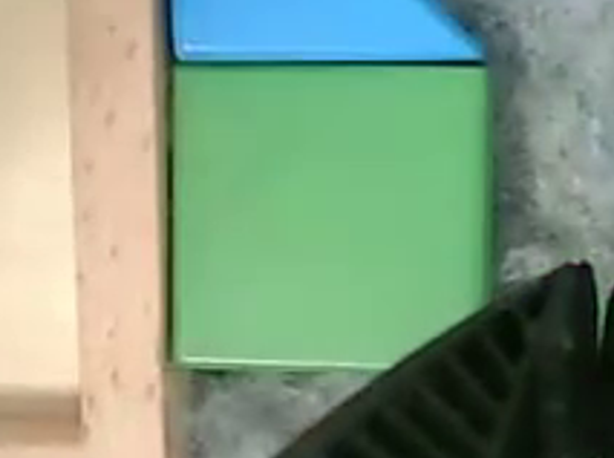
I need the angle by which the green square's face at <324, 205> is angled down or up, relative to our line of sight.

9° down

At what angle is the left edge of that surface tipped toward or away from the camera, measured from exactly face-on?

16° away

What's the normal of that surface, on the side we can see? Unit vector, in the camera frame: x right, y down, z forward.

(-0.29, 0.16, -0.94)

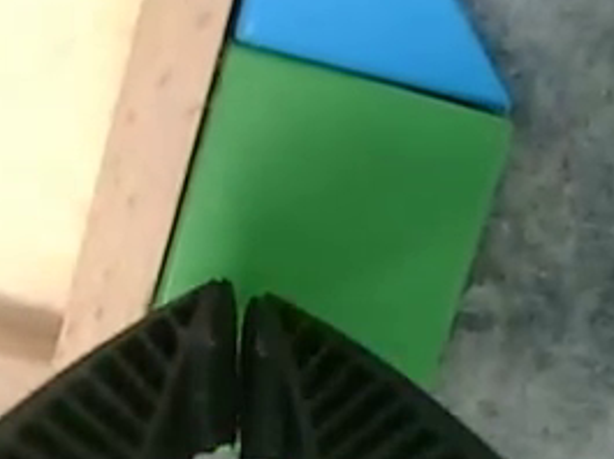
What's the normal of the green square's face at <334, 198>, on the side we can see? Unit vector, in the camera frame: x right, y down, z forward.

(-0.01, 0.27, -0.96)

